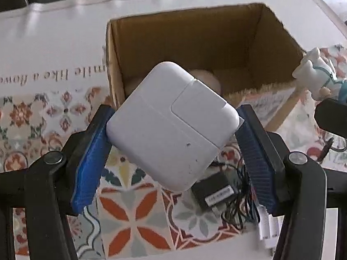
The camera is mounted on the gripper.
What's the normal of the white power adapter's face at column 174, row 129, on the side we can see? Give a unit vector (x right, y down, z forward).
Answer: (-0.01, 0.02, -1.00)
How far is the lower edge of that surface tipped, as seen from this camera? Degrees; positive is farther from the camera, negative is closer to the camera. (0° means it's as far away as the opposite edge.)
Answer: 1
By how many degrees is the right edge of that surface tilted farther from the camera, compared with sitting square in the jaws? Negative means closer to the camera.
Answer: -1
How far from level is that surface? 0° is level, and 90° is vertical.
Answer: 27°
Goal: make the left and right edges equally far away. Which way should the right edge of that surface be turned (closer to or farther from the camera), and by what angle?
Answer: turn it farther from the camera by 1°
